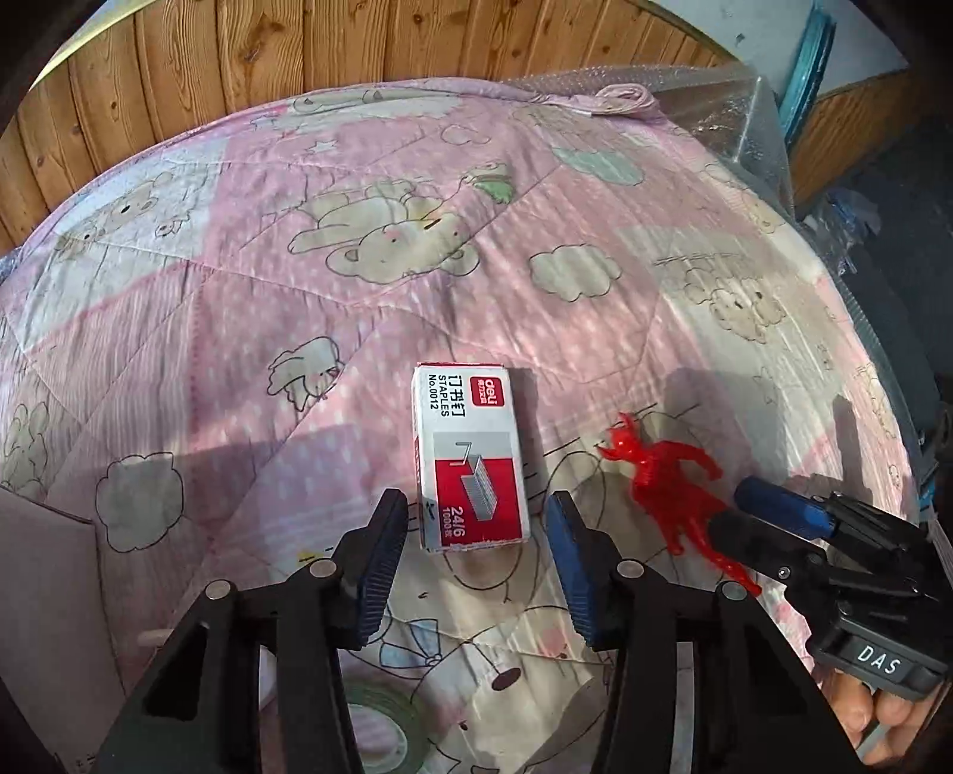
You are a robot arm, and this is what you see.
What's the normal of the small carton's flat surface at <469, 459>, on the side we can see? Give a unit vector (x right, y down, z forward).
(0.20, -0.42, -0.88)
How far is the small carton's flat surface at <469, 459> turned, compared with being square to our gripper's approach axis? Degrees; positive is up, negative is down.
38
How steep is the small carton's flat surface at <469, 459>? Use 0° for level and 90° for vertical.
3°
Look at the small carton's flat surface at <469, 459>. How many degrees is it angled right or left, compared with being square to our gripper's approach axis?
right by 14°
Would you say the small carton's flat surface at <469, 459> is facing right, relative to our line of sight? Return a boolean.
true
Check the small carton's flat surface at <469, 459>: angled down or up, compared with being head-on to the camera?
up
